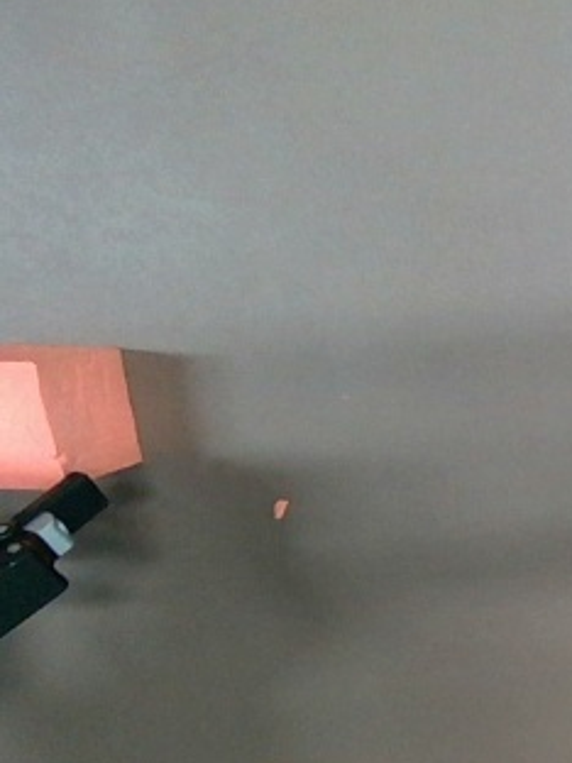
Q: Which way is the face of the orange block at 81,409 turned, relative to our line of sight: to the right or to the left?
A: to the right
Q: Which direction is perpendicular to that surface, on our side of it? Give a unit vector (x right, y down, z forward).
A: (0.91, -0.06, -0.41)
